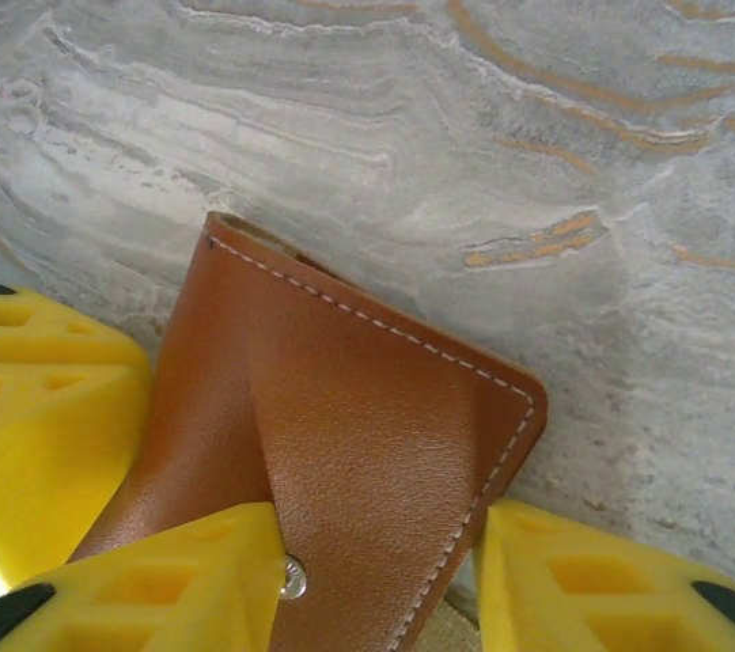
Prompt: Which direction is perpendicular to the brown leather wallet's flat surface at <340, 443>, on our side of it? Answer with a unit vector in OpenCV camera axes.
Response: [-0.18, 0.08, -0.98]

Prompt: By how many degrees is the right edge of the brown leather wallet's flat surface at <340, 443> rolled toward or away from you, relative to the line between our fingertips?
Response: 11° toward

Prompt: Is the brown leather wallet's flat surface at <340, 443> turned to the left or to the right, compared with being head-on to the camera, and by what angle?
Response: 14° left

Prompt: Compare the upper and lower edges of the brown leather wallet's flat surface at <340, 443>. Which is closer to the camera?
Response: Upper

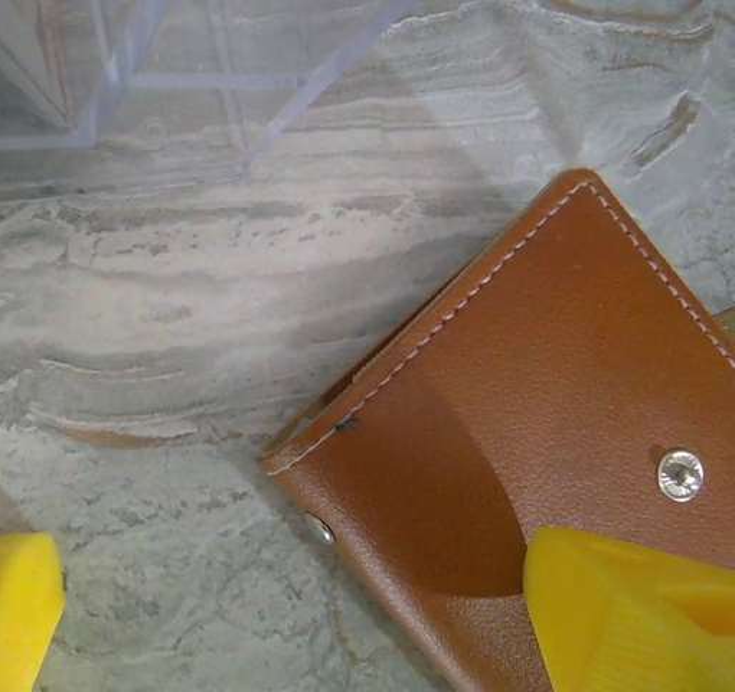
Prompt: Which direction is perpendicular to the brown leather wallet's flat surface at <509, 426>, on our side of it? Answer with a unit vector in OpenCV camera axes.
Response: [0.27, -0.03, -0.96]

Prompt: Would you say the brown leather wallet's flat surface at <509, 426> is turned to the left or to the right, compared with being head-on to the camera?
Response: Right

